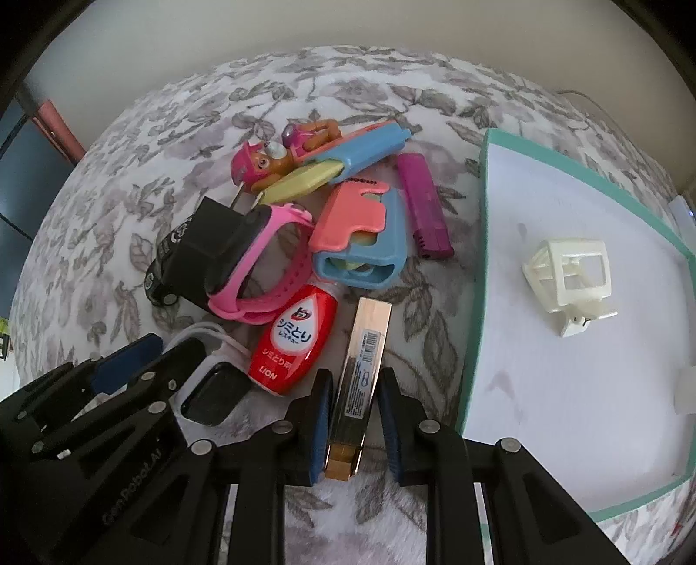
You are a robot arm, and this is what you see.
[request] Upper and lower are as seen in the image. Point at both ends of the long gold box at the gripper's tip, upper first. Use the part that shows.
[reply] column 376, row 299 and column 336, row 480
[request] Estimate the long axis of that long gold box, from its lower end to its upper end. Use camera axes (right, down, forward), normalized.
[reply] x=0.21, y=-0.92, z=0.32
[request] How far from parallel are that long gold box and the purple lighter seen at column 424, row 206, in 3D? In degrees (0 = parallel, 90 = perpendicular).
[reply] 17°
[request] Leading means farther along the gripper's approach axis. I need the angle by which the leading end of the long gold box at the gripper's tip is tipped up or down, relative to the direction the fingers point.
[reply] 61° up
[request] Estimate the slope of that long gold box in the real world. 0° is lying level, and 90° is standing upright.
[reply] 2°
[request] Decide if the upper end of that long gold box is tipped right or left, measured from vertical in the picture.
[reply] right
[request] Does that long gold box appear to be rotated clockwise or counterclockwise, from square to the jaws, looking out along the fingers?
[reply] clockwise
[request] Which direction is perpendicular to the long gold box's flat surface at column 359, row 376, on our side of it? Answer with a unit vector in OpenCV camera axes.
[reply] x=-0.03, y=-0.34, z=-0.94
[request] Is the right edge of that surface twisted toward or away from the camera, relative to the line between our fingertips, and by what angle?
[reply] 1° toward
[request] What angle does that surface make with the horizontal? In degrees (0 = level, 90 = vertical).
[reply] 6°
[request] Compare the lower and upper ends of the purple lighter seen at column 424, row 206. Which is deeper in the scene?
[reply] upper
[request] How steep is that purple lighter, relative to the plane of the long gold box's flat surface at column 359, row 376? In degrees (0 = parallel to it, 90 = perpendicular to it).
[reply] 5°
